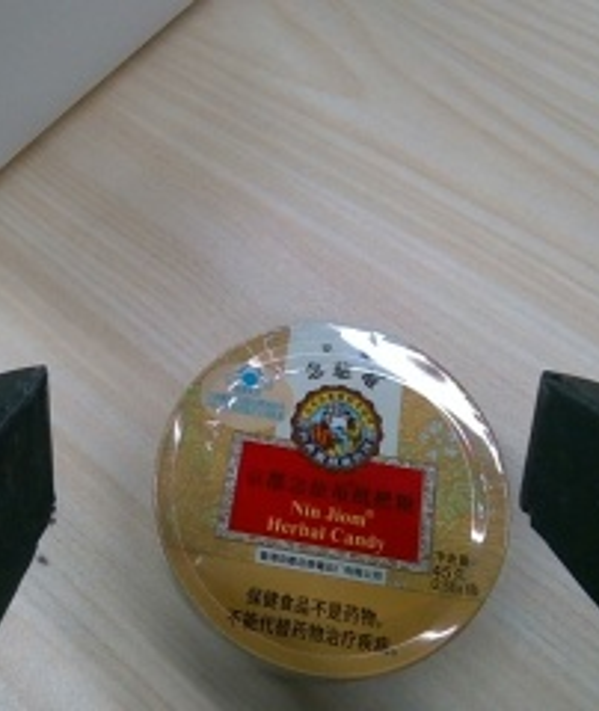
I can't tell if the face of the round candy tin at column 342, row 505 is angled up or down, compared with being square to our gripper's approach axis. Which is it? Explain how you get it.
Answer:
Normal (right, down, forward): x=0.12, y=-0.38, z=-0.92
Fingers: x=-0.11, y=-0.31, z=0.94
Result: Up.
